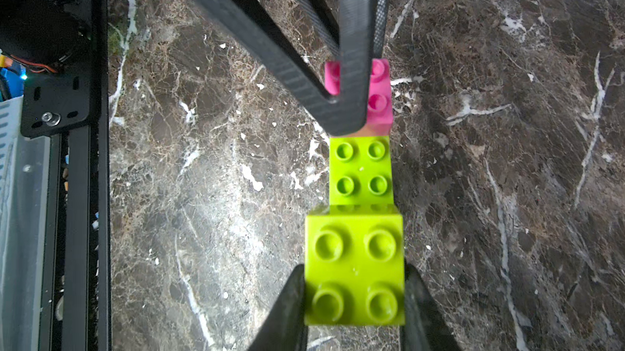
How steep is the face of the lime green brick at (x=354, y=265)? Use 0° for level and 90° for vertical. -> 6°
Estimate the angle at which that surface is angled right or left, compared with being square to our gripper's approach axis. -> left by 2°
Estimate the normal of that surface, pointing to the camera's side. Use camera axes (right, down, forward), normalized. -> (-0.18, -0.04, -0.98)
